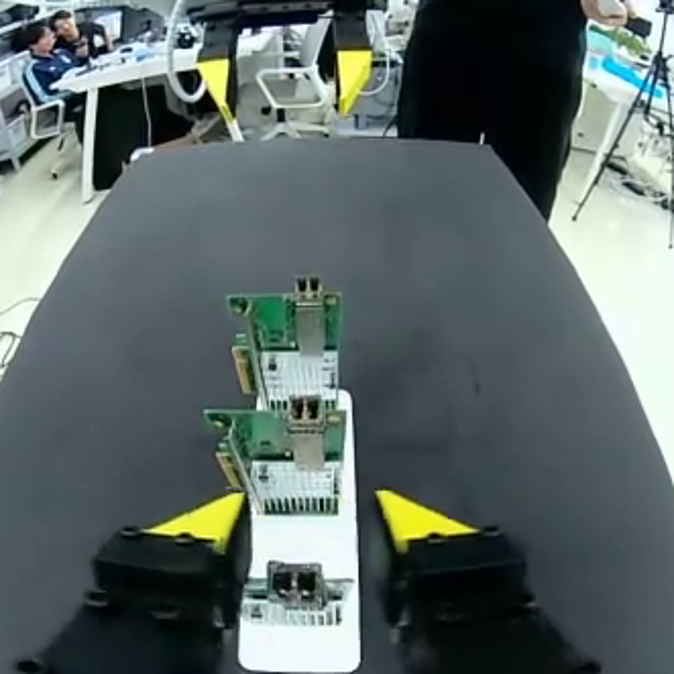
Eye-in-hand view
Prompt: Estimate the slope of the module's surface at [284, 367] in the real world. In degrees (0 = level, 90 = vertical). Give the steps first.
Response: Normal (right, down, forward): x=0.01, y=0.71, z=-0.71
Up: x=-0.01, y=-0.66, z=-0.75
Result: 86 degrees

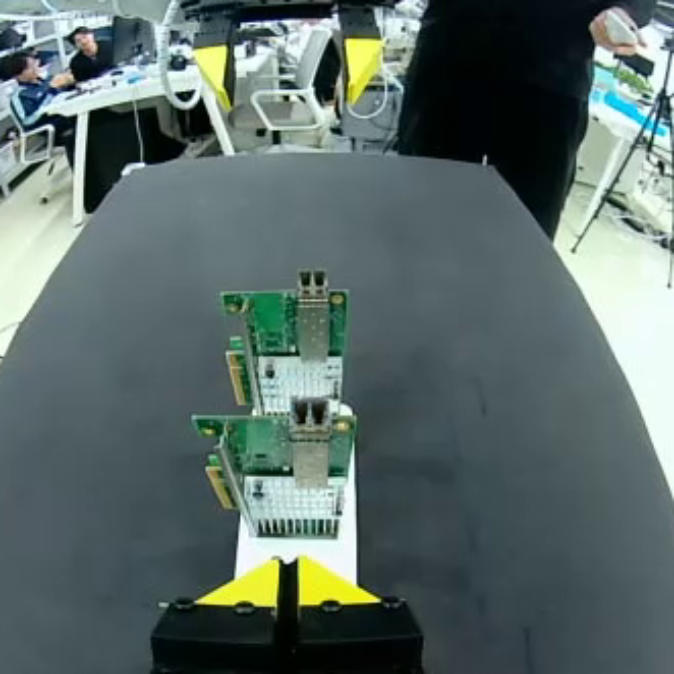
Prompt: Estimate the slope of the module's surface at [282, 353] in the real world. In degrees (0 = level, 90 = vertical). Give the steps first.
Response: Normal (right, down, forward): x=-0.04, y=0.66, z=-0.75
Up: x=0.02, y=-0.70, z=-0.71
Result: 86 degrees

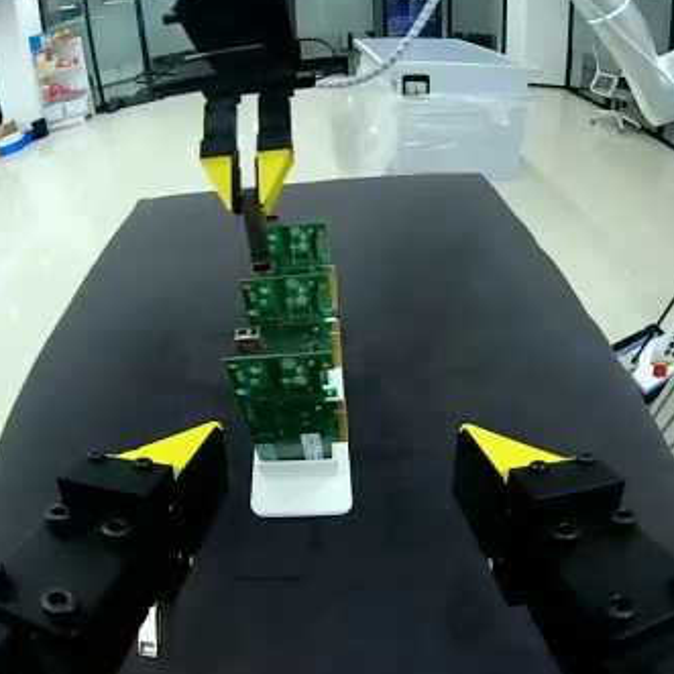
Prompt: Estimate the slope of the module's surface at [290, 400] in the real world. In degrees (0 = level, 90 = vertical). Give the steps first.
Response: Normal (right, down, forward): x=0.08, y=0.66, z=-0.74
Up: x=-0.06, y=-0.72, z=-0.70
Result: 88 degrees

